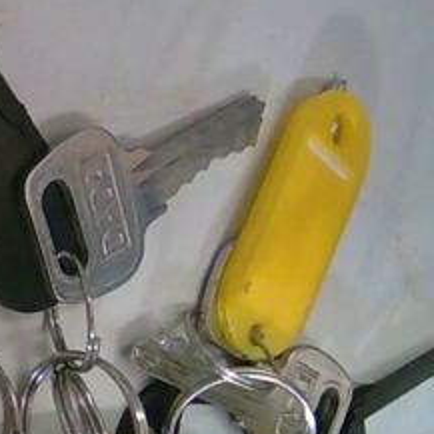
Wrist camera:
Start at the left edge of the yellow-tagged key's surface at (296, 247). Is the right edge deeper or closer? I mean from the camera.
Deeper
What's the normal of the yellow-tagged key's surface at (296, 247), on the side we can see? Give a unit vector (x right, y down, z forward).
x=0.76, y=0.05, z=-0.65
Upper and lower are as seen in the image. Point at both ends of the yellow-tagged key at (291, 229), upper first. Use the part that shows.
(347, 92) and (240, 355)
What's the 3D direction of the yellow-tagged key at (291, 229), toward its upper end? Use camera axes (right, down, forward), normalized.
x=0.32, y=-0.89, z=0.32
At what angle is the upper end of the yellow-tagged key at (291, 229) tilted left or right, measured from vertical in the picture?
Right by 22°
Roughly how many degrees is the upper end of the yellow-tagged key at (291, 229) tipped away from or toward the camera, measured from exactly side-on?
Away by 20°
